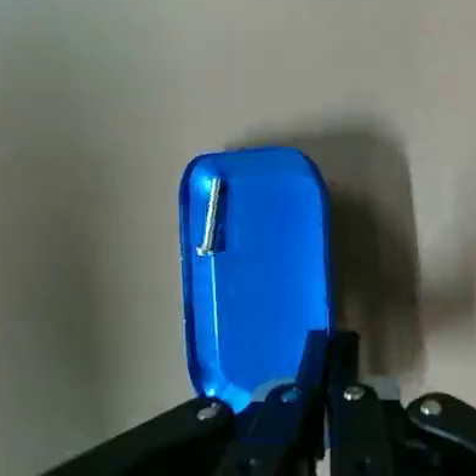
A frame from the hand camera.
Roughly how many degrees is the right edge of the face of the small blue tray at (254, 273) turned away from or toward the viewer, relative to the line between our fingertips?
10° toward the viewer

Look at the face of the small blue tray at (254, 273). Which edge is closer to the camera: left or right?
the right edge

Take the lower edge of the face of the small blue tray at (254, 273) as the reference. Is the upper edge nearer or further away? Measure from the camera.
nearer

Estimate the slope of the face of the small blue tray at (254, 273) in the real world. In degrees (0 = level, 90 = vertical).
20°

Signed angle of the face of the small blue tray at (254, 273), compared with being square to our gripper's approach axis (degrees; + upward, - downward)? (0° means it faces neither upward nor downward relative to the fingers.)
6

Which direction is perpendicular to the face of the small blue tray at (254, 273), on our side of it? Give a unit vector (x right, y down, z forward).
(-0.42, 0.11, -0.90)

